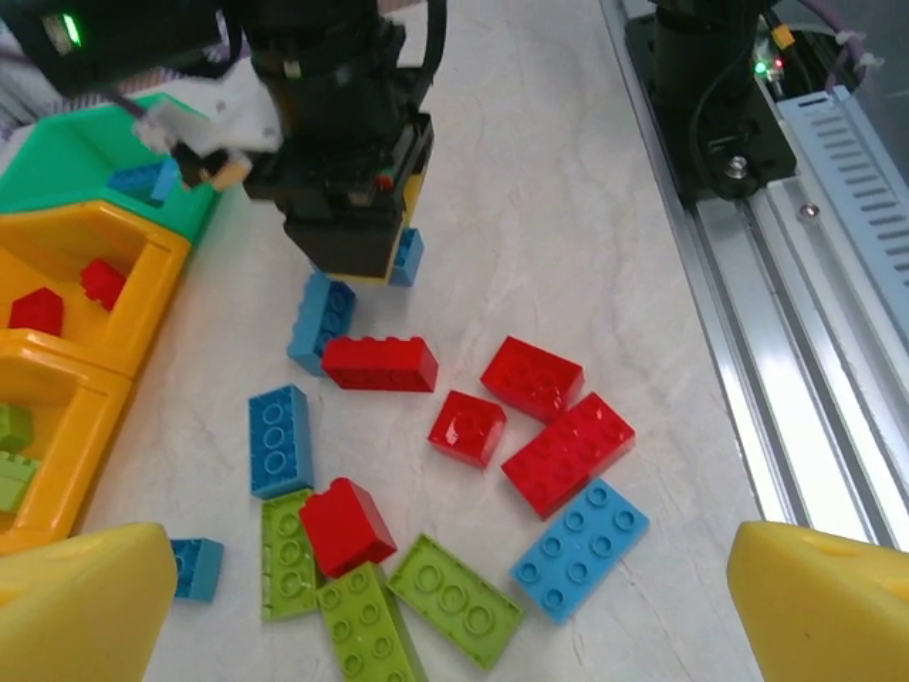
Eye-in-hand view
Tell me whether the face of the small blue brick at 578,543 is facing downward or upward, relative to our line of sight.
Up

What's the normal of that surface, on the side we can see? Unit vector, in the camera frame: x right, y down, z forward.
[-0.25, -0.50, -0.83]

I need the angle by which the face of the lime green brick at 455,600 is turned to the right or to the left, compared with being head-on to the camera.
Left by 14°

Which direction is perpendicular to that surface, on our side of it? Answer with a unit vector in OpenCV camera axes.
[-0.24, -0.52, -0.82]

